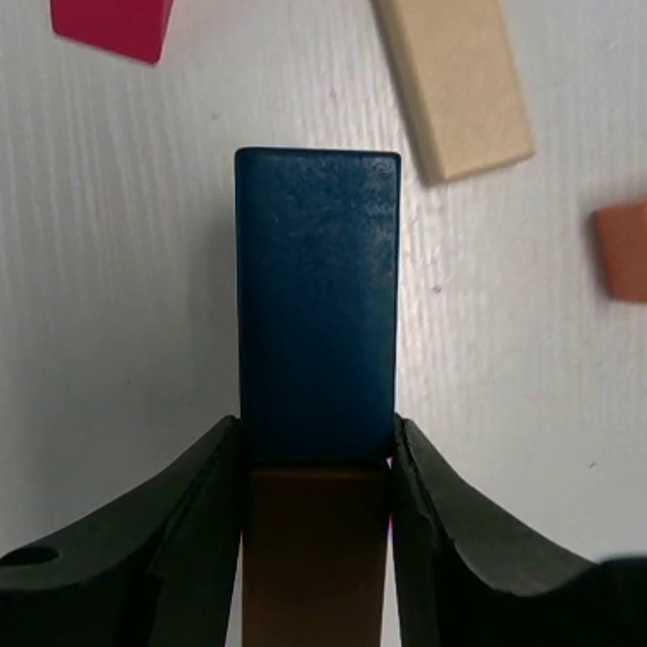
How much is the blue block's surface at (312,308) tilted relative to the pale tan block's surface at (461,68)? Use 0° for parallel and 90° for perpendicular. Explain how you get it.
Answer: Normal (right, down, forward): x=0.05, y=0.20, z=-0.98
Other normal: x=0.08, y=0.09, z=-0.99
Result: 6°
